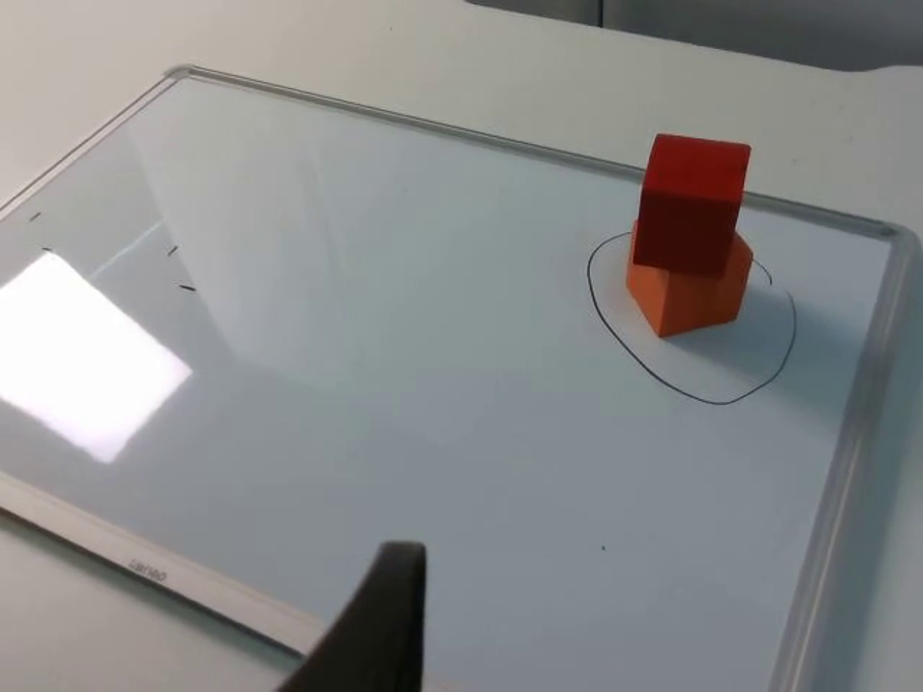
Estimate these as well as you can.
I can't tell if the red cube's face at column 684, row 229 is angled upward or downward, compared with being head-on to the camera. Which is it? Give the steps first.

Normal (right, down, forward): (-0.33, 0.70, -0.63)
Result: Downward.

